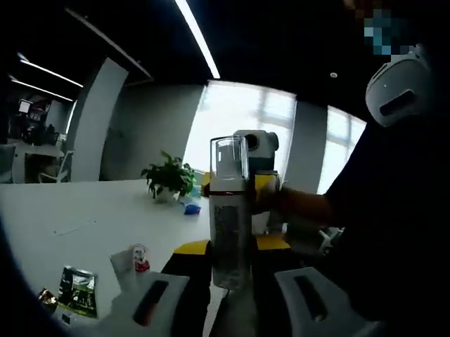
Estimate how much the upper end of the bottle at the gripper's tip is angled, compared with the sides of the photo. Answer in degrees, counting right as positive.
-1
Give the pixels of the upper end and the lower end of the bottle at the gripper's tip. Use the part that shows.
x=229, y=136 and x=231, y=289
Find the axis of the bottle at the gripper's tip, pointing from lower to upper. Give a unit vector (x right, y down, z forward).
[-0.01, -0.99, 0.12]
